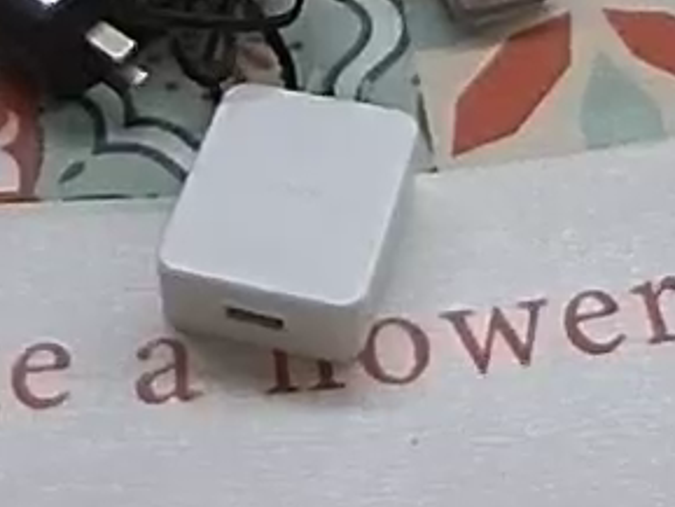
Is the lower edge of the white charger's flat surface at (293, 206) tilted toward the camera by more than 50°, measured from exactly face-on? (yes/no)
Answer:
No
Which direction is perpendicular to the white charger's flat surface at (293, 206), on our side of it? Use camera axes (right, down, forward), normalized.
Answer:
x=0.02, y=-0.58, z=-0.82
